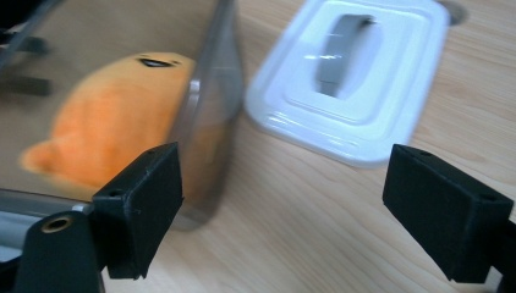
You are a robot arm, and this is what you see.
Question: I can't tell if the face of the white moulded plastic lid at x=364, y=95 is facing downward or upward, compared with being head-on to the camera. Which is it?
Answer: Up

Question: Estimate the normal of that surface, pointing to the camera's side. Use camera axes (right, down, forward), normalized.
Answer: x=-0.15, y=-0.47, z=-0.87

